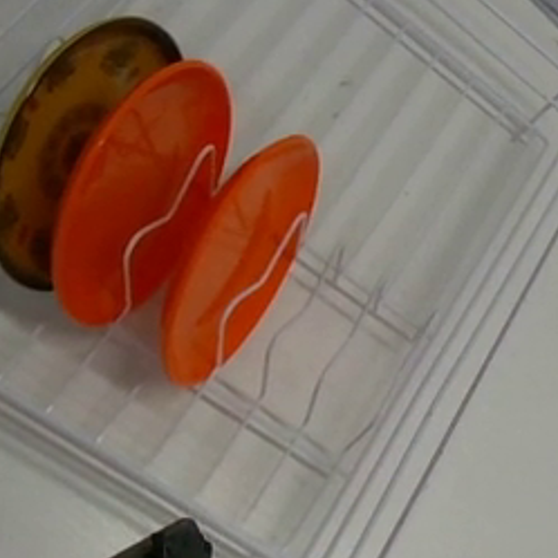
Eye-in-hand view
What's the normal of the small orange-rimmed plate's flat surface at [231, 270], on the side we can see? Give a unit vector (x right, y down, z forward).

[0.79, 0.37, -0.49]

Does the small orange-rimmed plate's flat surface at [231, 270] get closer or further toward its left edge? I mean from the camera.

closer

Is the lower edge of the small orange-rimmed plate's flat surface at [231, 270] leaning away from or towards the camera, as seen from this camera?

away

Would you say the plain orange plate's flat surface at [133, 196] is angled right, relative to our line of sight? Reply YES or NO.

YES

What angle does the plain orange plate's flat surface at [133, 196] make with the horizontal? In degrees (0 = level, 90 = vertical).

66°

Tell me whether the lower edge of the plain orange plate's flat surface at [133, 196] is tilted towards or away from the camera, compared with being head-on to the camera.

away

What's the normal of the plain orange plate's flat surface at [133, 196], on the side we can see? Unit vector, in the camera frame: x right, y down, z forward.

[0.85, 0.40, -0.35]

